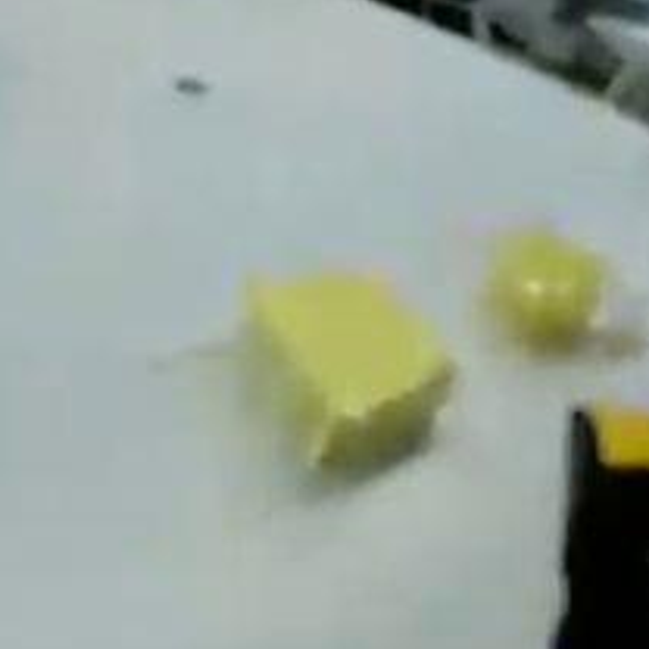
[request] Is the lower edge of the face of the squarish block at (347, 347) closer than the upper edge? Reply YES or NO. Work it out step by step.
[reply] Normal (right, down, forward): x=0.25, y=-0.73, z=-0.64
Result: YES
